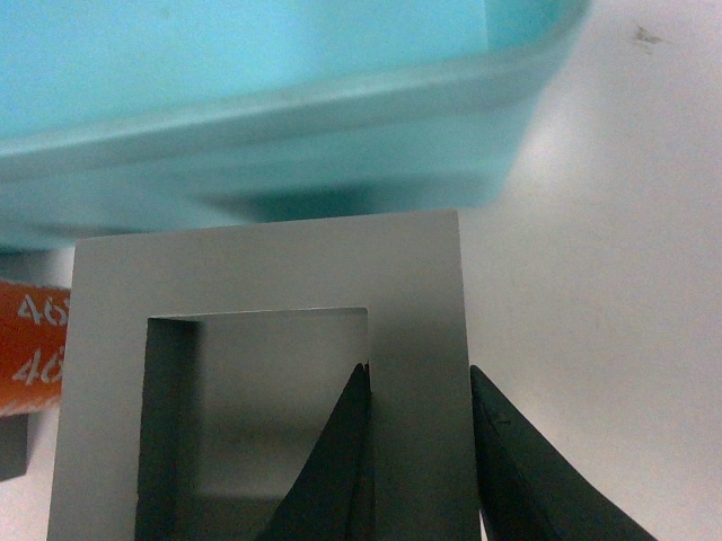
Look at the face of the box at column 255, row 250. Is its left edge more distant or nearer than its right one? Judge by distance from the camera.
more distant
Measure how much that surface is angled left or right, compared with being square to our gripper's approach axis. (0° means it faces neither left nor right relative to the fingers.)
12° left
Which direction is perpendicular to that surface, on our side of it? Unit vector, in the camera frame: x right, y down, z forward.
[-0.15, -0.19, -0.97]
